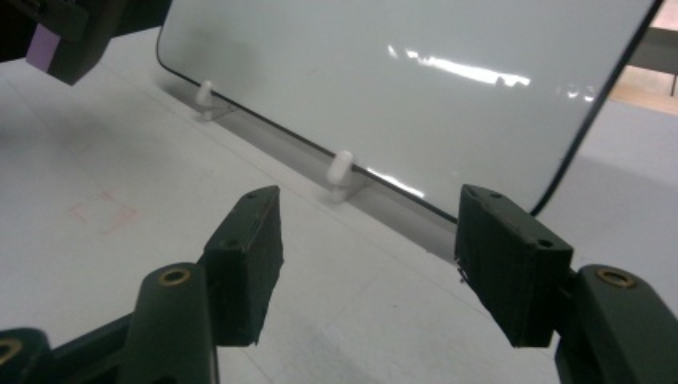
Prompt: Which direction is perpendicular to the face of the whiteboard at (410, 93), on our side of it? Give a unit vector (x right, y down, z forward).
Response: [-0.53, -0.11, -0.84]

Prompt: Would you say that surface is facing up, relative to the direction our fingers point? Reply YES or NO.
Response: YES

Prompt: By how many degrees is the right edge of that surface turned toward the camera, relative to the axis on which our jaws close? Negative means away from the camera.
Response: 32

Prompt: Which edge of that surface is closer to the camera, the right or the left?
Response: Right.

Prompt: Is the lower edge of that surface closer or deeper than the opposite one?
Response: Closer.

